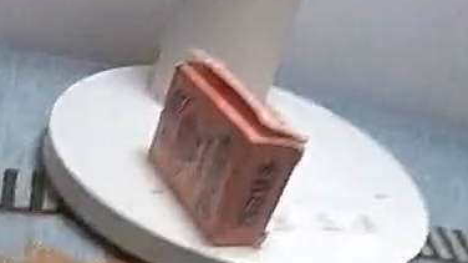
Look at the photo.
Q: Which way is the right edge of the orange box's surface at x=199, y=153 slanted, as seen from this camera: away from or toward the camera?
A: toward
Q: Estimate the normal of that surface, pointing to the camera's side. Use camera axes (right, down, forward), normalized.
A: [-0.83, -0.08, -0.55]
